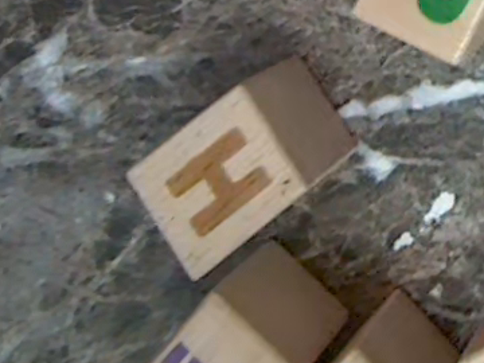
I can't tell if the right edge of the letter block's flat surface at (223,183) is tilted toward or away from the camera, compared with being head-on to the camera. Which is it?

Toward.

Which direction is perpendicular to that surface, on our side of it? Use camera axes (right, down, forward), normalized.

x=-0.44, y=0.26, z=-0.86

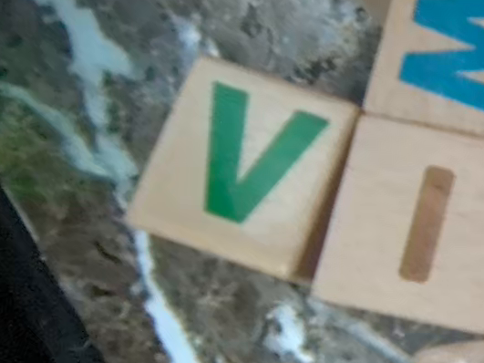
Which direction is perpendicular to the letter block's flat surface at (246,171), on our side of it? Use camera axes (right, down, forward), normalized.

x=-0.60, y=-0.25, z=-0.76

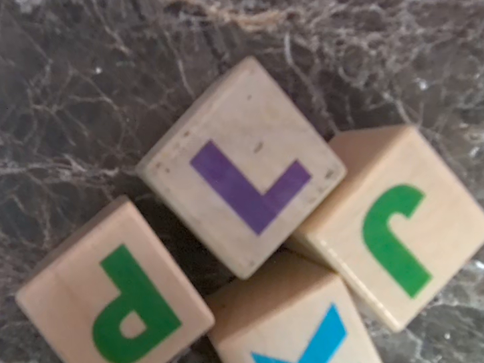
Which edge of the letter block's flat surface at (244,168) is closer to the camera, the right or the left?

Left.

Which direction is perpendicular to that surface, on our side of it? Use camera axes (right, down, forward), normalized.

x=0.28, y=0.01, z=-0.96

